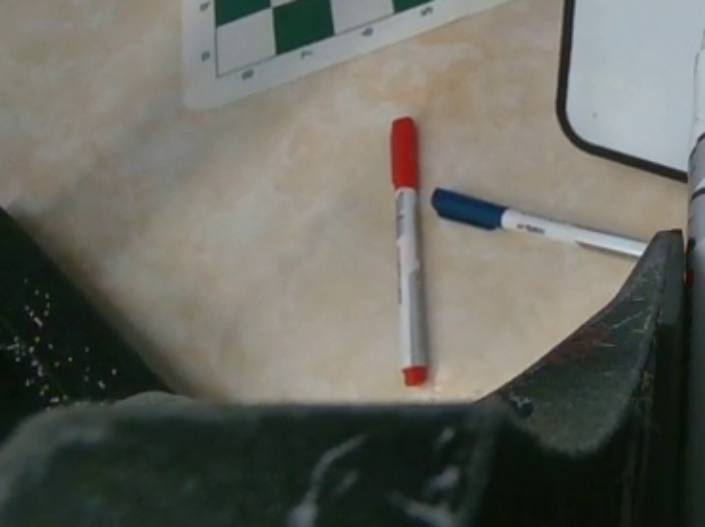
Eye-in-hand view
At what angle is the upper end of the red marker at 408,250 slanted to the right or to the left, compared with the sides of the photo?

left by 3 degrees

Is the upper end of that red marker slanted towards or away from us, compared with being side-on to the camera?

away

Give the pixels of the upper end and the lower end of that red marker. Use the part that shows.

402,118 and 415,385

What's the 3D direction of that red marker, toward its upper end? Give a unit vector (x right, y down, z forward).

(-0.04, -0.94, 0.35)

